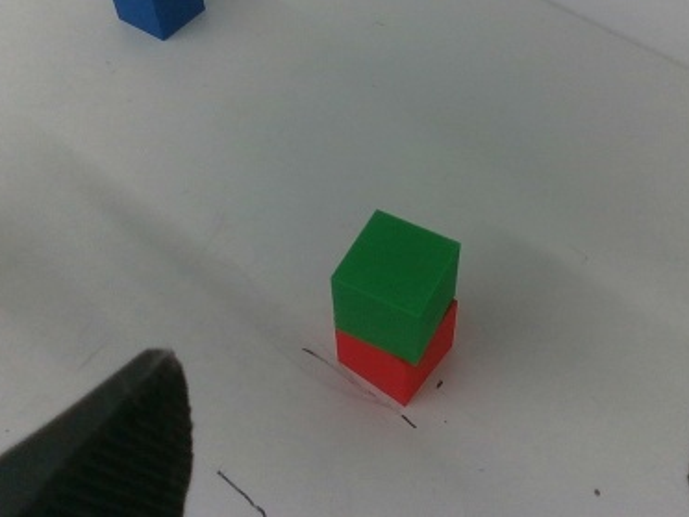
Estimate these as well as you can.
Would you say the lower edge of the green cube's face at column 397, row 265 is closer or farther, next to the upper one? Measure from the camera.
Closer.
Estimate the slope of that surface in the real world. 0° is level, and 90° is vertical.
3 degrees.
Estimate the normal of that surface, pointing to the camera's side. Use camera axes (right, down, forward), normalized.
[-0.02, -0.52, -0.85]
